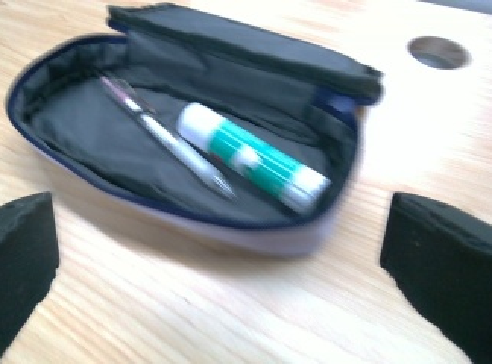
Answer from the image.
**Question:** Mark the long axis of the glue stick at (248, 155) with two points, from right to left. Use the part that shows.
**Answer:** (318, 198) and (180, 114)

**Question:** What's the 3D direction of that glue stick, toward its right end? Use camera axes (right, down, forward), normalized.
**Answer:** (0.80, 0.53, -0.30)

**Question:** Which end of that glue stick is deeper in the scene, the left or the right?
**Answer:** Left.

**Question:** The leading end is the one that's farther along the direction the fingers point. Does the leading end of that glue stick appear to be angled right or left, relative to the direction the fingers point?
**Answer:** Left.

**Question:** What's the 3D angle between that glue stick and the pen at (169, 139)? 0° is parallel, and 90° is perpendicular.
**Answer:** 10 degrees.

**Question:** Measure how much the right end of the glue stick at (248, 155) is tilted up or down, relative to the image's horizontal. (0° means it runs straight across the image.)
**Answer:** 31 degrees down.

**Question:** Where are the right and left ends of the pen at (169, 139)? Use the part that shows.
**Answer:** (234, 197) and (99, 78)

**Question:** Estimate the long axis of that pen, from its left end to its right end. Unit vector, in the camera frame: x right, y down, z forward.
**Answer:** (0.69, 0.59, -0.42)

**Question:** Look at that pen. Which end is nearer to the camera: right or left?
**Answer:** Right.

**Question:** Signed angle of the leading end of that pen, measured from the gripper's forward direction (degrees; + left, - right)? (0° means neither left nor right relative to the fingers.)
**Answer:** 42

